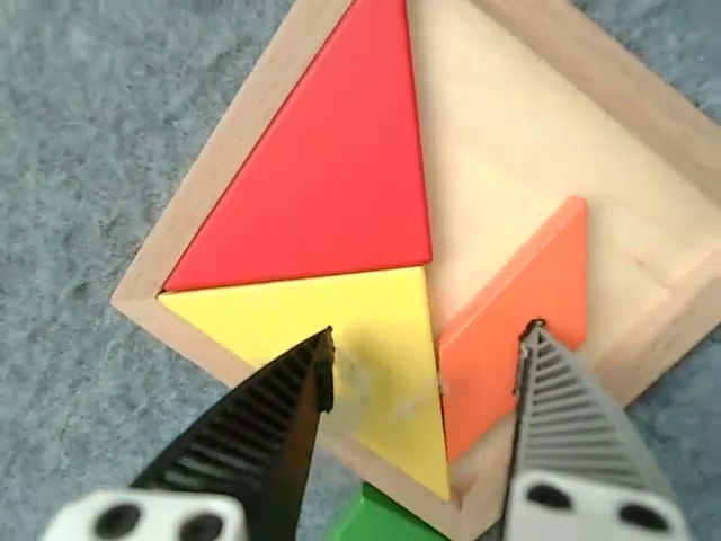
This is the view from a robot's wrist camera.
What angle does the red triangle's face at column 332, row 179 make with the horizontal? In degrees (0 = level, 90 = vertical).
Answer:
2 degrees.
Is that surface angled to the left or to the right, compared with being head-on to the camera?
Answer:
Left.
